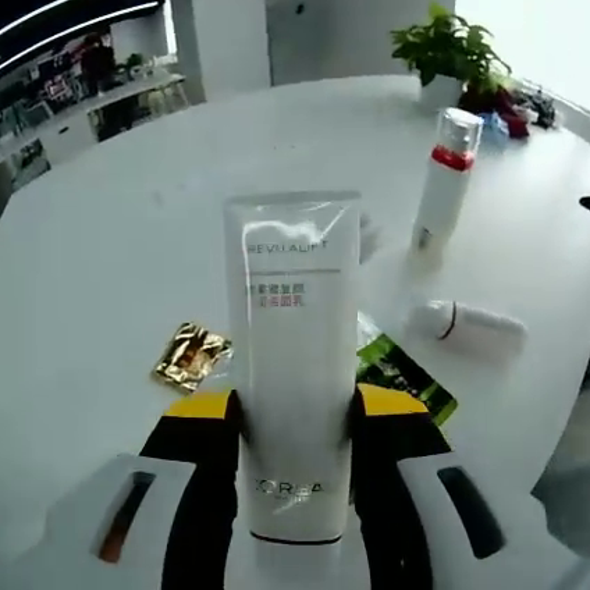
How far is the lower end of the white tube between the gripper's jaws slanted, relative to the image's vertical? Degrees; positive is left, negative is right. -1
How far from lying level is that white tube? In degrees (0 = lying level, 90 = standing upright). 41 degrees.
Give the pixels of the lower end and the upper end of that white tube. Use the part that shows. (x=295, y=543) and (x=290, y=192)
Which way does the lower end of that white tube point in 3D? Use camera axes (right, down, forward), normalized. [0.02, 1.00, 0.03]
